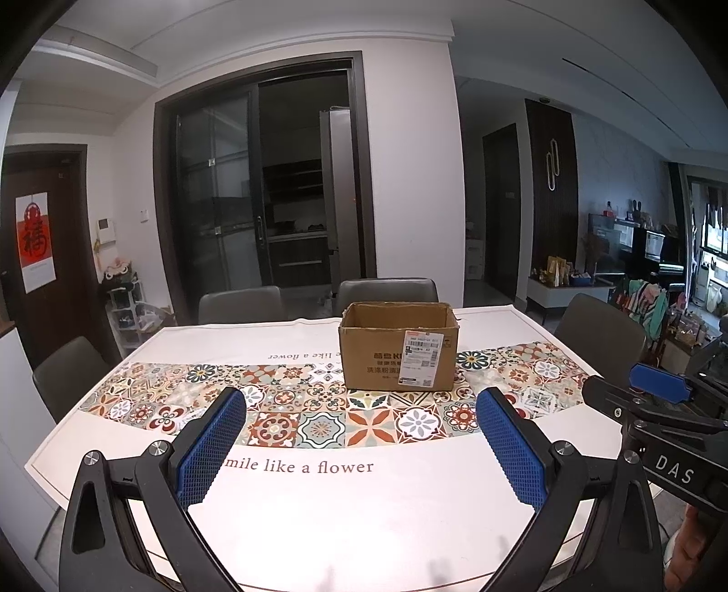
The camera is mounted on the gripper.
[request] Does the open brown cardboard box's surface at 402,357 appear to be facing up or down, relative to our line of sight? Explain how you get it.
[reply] Normal (right, down, forward): (-0.14, 0.33, -0.93)
Result: Down.
